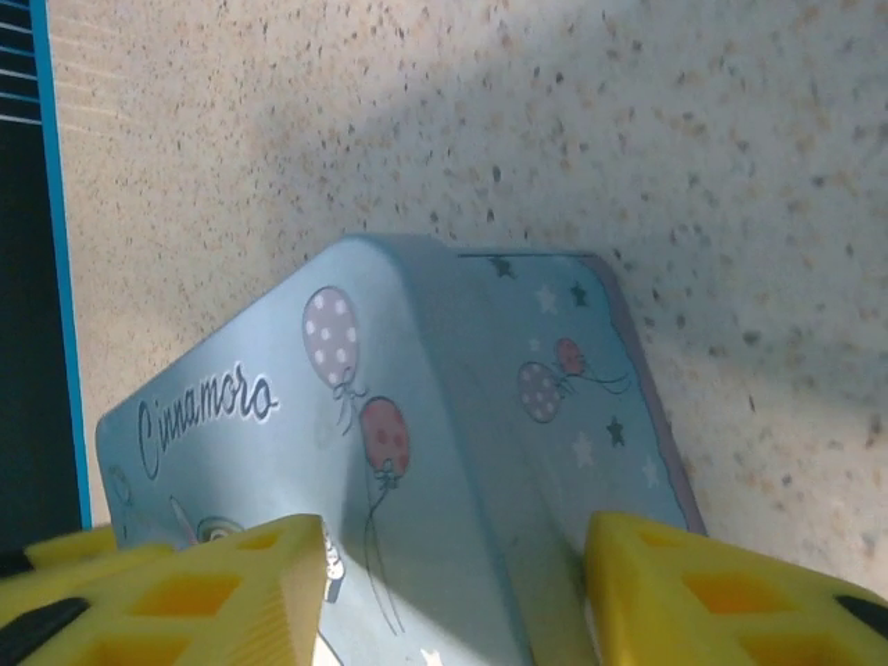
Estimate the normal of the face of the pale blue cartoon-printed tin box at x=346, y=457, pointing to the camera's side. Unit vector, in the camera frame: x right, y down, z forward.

[-0.66, 0.07, -0.75]

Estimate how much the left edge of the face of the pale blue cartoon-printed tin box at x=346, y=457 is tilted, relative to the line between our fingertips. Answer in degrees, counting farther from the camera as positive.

40

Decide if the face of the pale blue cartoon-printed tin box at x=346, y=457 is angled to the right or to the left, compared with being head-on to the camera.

Left

